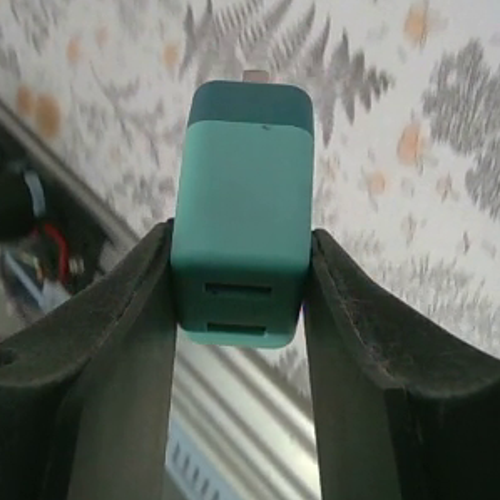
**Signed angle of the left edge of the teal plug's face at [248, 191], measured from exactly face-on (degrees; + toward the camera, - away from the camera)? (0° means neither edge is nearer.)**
4

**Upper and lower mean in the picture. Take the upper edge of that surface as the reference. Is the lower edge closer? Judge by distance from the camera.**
Yes

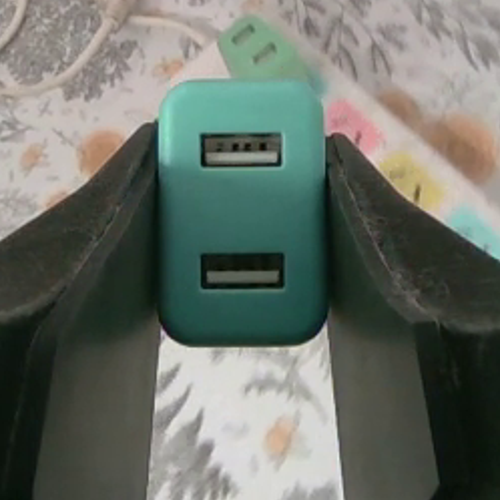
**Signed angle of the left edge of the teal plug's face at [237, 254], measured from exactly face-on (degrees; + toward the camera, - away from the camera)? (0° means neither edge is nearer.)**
-4

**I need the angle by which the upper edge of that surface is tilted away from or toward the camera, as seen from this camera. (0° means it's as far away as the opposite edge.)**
Toward by 11°

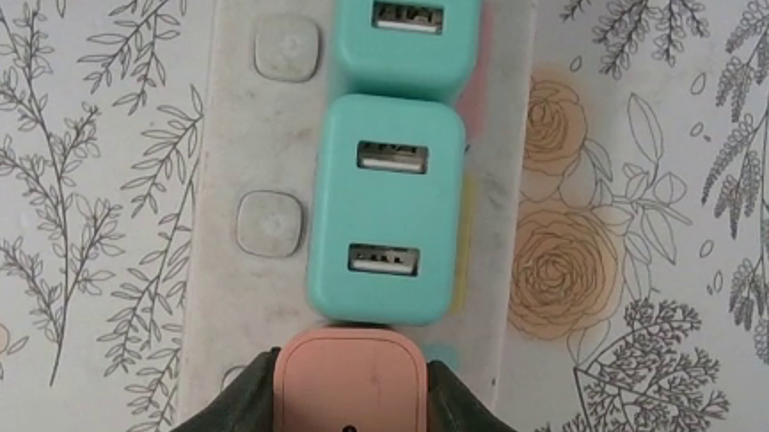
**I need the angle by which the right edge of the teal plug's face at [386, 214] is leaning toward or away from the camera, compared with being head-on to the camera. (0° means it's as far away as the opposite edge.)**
Away by 5°

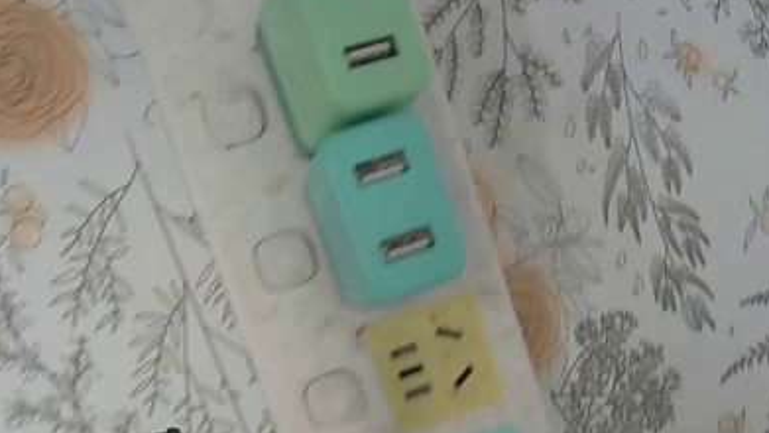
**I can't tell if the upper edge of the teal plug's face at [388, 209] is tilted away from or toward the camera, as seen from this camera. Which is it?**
Away

